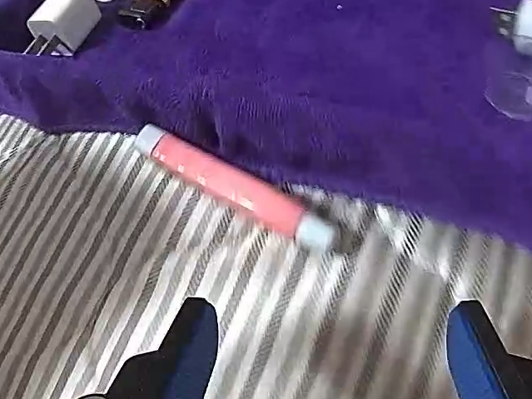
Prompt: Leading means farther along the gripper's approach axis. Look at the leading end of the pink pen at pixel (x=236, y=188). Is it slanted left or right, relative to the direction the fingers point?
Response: Left.

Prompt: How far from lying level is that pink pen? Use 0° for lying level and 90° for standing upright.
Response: 7 degrees.

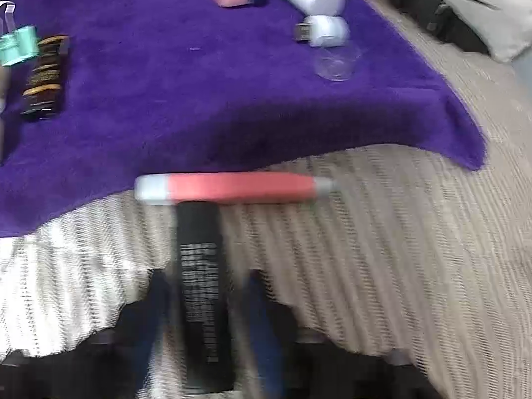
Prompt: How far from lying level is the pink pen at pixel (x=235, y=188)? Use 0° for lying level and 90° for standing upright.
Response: 7 degrees.

